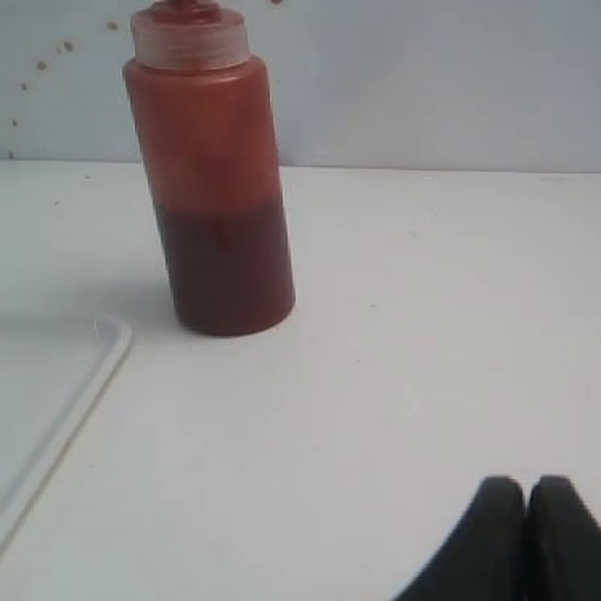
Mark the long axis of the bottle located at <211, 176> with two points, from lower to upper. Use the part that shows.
<236, 335> and <184, 0>
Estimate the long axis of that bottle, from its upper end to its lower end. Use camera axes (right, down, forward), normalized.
x=0.08, y=0.88, z=0.48
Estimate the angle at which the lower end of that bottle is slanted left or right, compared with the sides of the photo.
9 degrees right.
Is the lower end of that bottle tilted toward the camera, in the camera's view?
No.
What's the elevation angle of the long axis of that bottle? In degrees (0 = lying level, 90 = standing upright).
89 degrees.
